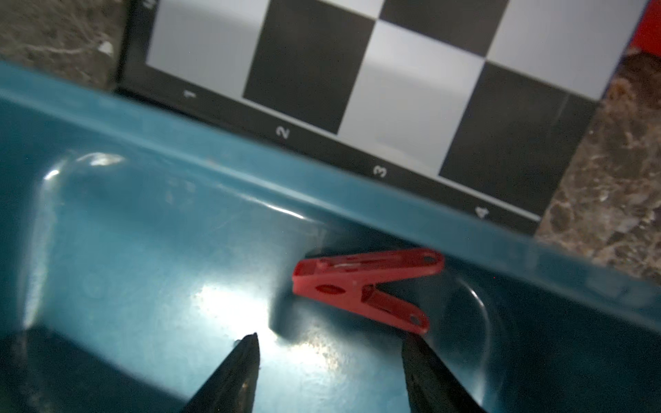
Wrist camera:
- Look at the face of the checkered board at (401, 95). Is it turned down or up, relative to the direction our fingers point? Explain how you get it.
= Normal (right, down, forward): (-0.09, 0.09, -0.99)
Fingers: (-0.01, -0.43, 0.90)
Result: Up.
